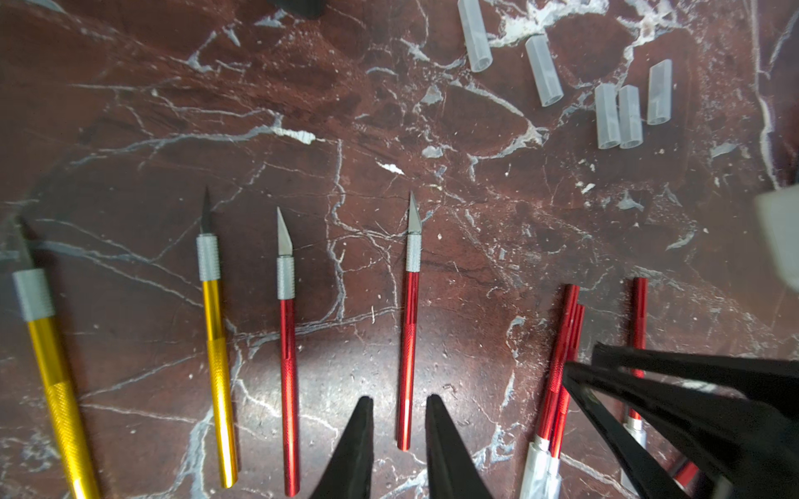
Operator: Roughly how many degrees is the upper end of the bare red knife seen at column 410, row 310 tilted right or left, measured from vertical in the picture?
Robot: 3° right
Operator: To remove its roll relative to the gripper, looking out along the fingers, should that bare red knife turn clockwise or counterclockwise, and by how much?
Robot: turn it 4° counterclockwise
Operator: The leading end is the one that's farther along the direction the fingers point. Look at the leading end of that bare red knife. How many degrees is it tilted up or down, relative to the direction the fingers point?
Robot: 62° up
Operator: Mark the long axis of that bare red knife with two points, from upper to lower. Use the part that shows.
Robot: column 416, row 192 and column 403, row 450
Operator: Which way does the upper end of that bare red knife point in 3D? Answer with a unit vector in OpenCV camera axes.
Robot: (0.06, -1.00, 0.02)
